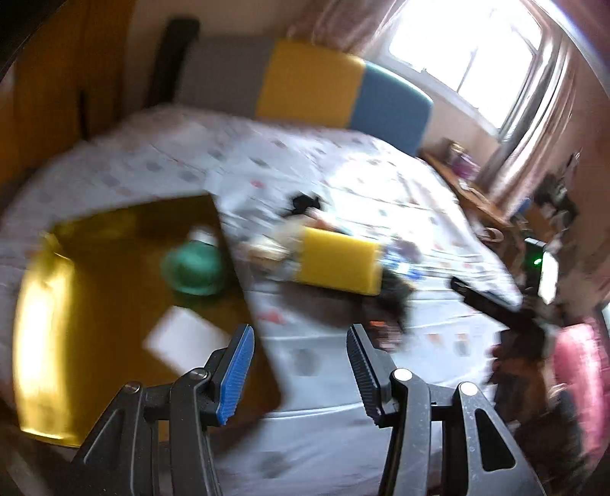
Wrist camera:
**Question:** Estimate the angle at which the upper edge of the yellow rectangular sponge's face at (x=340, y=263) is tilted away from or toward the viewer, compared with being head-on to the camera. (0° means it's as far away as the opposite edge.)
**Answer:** 10° away from the viewer

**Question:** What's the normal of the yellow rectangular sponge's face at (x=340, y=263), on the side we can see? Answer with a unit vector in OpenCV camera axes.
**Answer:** x=0.06, y=-0.24, z=-0.97

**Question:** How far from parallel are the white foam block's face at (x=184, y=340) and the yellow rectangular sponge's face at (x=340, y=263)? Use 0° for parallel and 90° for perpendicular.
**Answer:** 32°

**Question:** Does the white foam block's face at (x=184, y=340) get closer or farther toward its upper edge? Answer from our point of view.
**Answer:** farther

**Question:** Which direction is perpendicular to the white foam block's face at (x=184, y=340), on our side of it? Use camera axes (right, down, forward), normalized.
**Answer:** x=0.26, y=-0.67, z=-0.70

